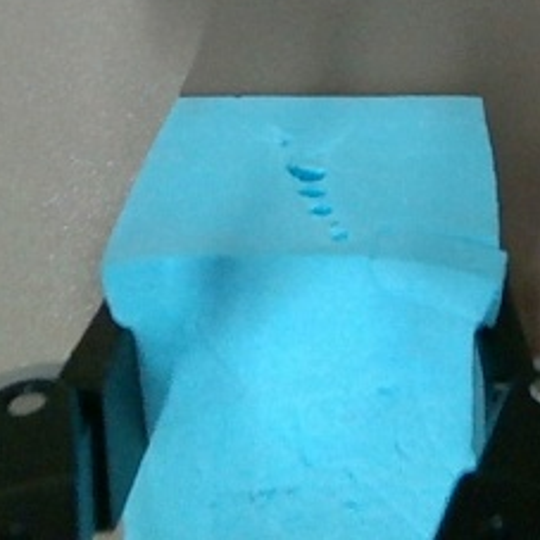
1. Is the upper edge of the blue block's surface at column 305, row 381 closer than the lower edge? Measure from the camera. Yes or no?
yes
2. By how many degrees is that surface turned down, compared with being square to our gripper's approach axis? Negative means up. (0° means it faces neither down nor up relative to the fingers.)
9
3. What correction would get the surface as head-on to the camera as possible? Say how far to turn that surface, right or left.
turn it right by 6°
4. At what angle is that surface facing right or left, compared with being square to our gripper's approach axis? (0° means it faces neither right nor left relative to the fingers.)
left by 2°
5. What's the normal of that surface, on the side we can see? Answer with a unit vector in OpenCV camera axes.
[-0.11, 0.55, -0.82]
